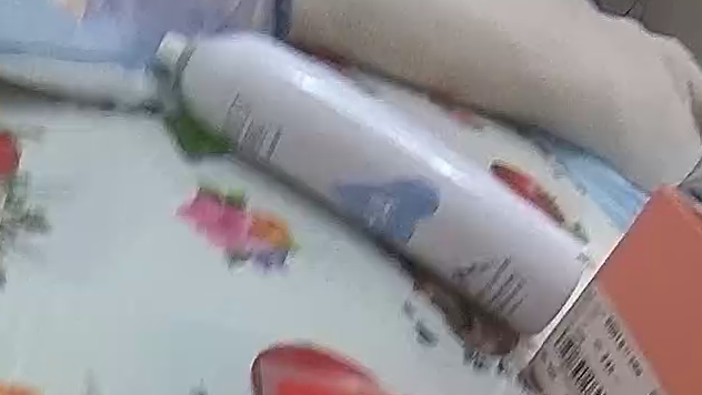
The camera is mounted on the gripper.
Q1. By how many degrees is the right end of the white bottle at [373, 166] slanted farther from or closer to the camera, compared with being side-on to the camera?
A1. Closer to the camera by 3°.

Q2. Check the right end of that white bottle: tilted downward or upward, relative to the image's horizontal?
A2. Downward.

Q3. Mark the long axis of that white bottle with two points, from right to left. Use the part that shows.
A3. [566, 310] and [165, 44]

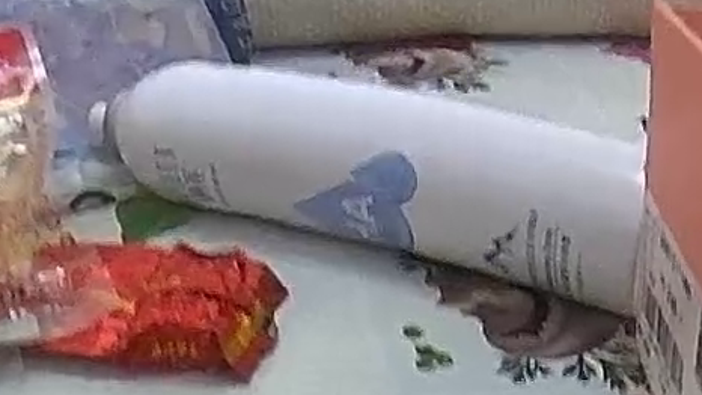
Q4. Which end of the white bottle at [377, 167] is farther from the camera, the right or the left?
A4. The left end.

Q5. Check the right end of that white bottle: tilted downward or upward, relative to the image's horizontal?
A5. Downward.

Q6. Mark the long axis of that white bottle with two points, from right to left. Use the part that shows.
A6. [648, 241] and [100, 119]

